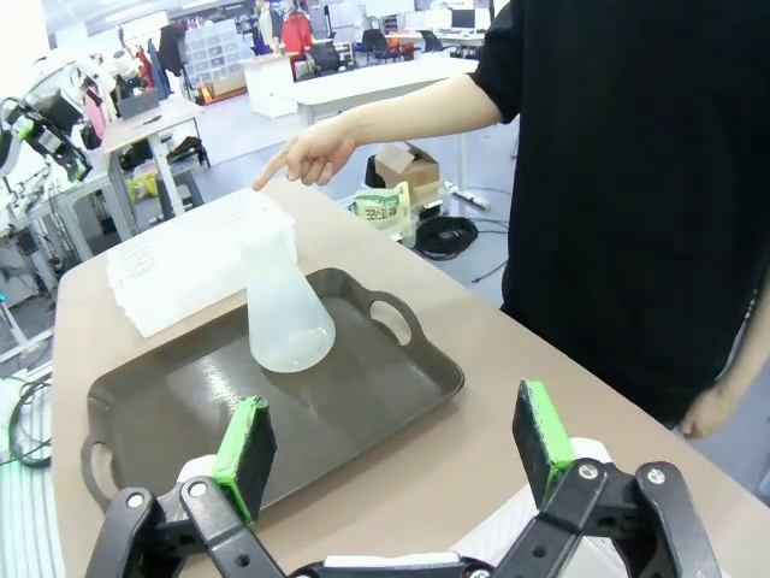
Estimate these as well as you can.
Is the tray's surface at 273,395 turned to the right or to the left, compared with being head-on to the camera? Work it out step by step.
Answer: Normal (right, down, forward): [-0.10, -0.79, -0.60]
Result: To the left.
